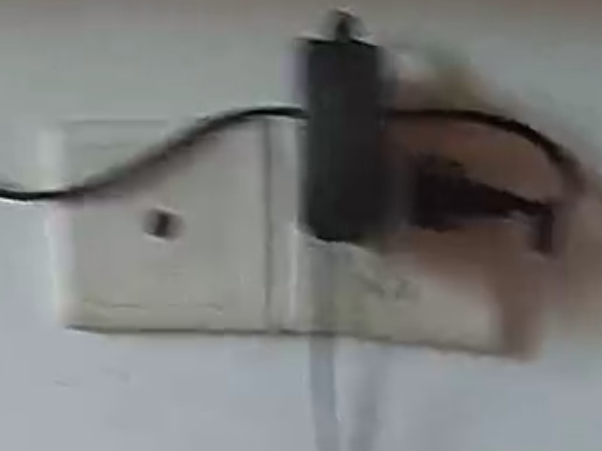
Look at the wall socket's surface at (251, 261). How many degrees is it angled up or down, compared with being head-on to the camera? 5 degrees down
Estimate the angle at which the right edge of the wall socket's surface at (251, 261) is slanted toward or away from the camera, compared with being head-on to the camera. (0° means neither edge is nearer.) 5 degrees toward the camera
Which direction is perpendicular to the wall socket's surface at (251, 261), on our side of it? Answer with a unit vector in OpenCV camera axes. (-0.05, 0.06, -1.00)
